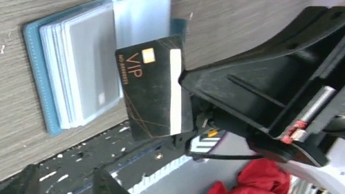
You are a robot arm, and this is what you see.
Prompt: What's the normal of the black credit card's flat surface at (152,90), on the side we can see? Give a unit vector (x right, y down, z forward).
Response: x=0.12, y=0.30, z=-0.95

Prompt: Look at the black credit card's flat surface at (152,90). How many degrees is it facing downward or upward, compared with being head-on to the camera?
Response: down by 16 degrees

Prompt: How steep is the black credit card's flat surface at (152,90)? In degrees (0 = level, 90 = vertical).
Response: 46 degrees

